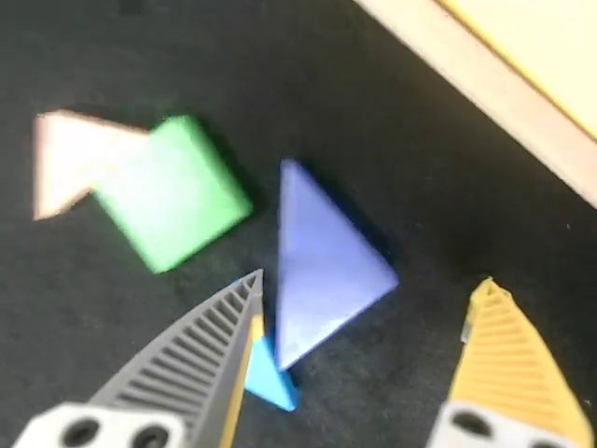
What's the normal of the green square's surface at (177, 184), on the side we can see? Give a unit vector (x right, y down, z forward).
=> x=-0.15, y=0.19, z=-0.97
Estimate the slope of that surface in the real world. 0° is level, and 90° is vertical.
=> 4 degrees.
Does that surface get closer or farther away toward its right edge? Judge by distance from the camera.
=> Closer.
